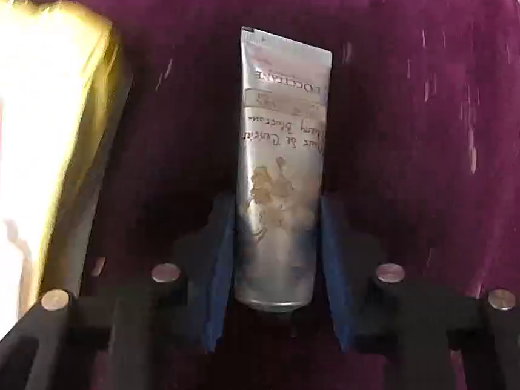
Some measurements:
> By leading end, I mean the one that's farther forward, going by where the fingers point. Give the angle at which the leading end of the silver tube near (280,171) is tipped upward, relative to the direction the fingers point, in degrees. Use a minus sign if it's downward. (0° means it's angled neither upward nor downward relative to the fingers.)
55
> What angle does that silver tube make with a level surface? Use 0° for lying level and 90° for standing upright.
2 deg.
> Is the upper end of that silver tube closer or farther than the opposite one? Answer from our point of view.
Farther.
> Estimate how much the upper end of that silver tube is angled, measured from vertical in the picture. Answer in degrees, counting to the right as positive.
1
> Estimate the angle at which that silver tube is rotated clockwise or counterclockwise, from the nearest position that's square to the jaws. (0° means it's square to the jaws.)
CW by 1 deg.
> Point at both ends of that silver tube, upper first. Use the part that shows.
(283,28) and (278,312)
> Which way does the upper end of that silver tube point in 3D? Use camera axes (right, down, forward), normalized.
(0.03, -0.99, 0.11)
